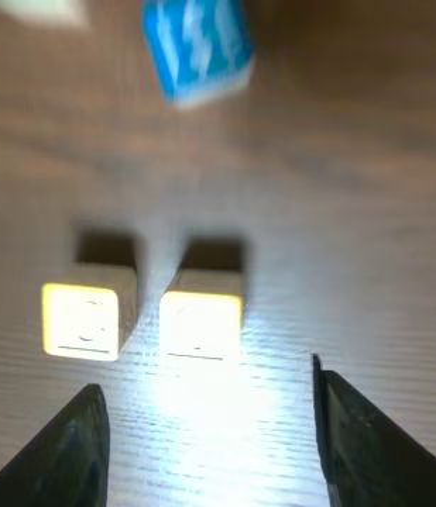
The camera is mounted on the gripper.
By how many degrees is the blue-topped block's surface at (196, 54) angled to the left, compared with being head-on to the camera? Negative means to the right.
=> 8
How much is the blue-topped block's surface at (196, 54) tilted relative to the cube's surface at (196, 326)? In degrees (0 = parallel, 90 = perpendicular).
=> 1 deg
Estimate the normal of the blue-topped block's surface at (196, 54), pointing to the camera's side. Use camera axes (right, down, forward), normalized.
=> (-0.09, 0.23, -0.97)
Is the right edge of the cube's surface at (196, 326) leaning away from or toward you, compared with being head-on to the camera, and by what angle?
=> toward me by 8 deg
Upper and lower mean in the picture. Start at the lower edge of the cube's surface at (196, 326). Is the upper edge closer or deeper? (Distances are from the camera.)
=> closer
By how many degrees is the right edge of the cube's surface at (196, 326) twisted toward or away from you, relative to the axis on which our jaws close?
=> toward me by 7 deg
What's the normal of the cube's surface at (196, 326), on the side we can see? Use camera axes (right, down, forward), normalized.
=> (-0.09, 0.21, -0.97)
